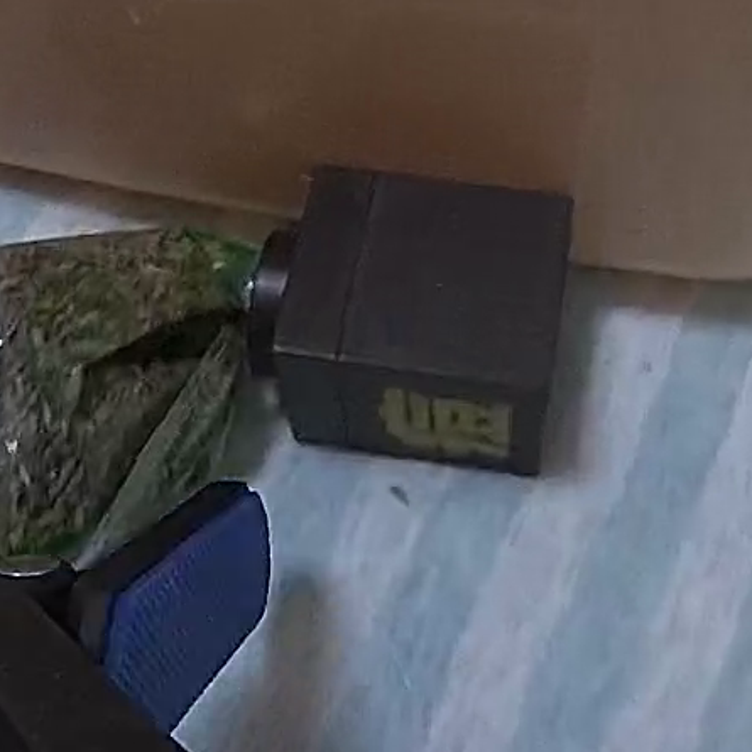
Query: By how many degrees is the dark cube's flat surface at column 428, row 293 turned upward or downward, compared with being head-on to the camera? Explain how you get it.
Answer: Normal (right, down, forward): [-0.04, -0.44, -0.90]
Result: upward by 30°
